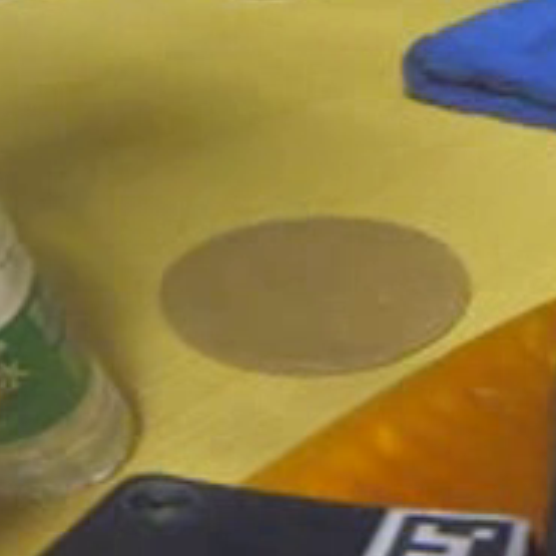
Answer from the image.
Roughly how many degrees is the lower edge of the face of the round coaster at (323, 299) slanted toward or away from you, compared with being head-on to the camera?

51° toward

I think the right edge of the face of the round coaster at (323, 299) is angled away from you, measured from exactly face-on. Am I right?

No

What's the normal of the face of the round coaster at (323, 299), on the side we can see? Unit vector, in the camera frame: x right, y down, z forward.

x=-0.20, y=-0.78, z=-0.59

